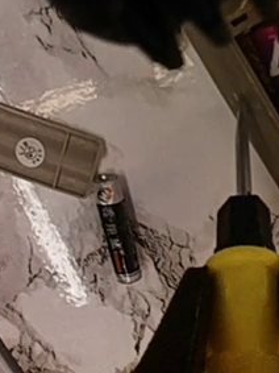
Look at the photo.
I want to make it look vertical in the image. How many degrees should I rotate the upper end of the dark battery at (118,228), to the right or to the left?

Turn it 12° to the right.

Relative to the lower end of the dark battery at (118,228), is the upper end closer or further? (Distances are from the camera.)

Closer.

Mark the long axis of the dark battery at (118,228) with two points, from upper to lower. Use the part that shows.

(106,173) and (130,283)

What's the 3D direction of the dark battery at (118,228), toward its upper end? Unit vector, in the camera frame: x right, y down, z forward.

[-0.17, -0.95, -0.26]

